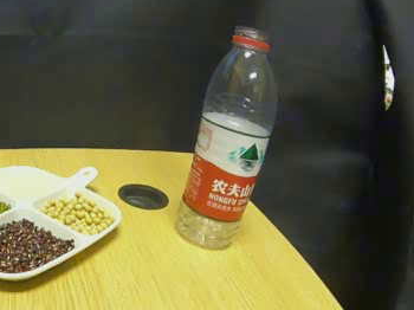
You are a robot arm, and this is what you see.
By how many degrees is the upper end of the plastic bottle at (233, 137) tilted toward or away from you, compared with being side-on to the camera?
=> 7° toward
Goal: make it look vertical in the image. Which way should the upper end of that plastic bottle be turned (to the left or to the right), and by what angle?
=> turn it 13° left
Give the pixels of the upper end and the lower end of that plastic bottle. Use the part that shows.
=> (249, 27) and (199, 246)
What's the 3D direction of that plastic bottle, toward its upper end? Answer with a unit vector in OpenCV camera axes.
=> (0.26, -0.95, -0.17)
